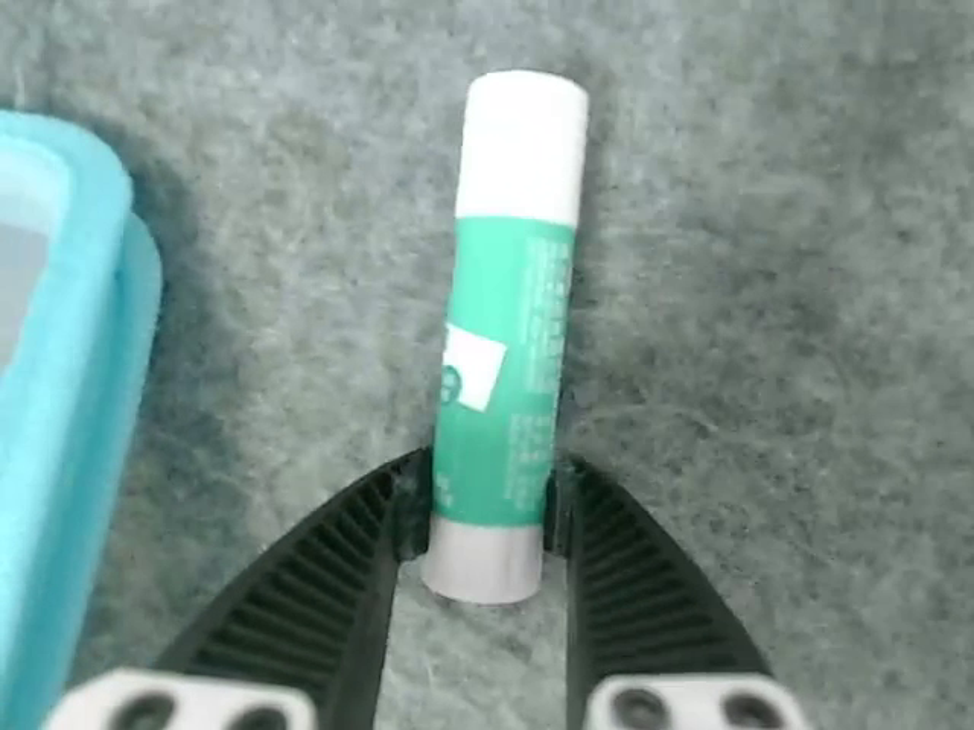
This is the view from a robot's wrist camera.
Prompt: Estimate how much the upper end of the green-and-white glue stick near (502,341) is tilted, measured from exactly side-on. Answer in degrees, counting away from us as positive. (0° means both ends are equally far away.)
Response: -3

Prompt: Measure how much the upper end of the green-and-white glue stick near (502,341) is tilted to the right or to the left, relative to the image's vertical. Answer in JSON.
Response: {"direction": "right", "degrees": 6}

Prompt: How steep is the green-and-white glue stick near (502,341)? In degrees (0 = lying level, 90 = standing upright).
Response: 4 deg

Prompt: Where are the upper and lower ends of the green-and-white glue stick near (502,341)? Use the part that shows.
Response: (532,71) and (473,603)

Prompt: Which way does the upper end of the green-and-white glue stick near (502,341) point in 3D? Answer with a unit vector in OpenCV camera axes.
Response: [0.11, -0.99, -0.09]

